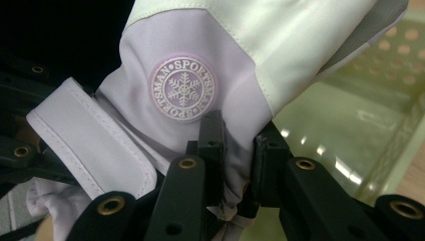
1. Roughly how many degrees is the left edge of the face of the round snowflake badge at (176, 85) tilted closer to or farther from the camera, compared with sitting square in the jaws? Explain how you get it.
Normal (right, down, forward): (0.00, 0.18, -0.98)
Line between the fingertips: (1.00, 0.01, 0.01)
Result: 0 deg.
